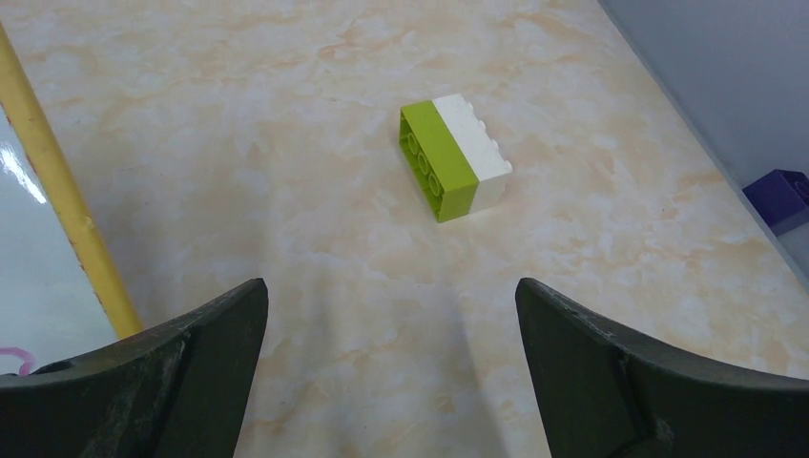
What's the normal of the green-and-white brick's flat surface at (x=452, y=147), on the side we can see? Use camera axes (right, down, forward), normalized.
x=0.06, y=-0.50, z=-0.86
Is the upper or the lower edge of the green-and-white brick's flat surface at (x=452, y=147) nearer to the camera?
the lower edge
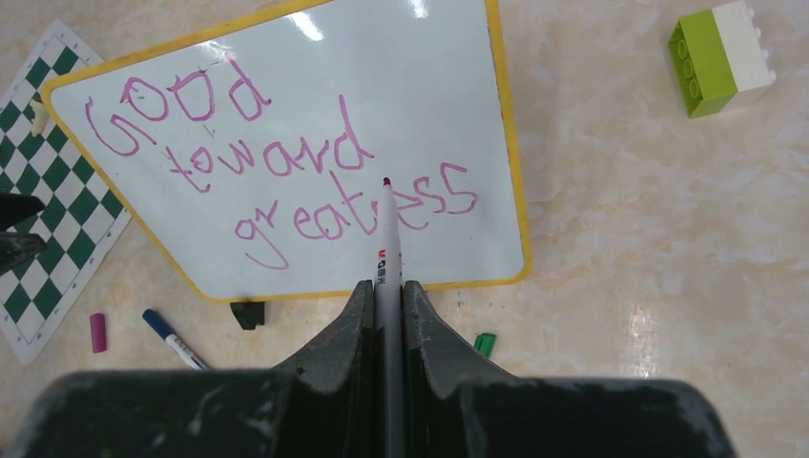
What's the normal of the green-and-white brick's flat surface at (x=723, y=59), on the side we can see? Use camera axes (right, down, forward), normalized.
x=-0.32, y=-0.16, z=-0.93
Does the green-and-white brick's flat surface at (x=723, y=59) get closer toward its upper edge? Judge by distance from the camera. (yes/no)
no
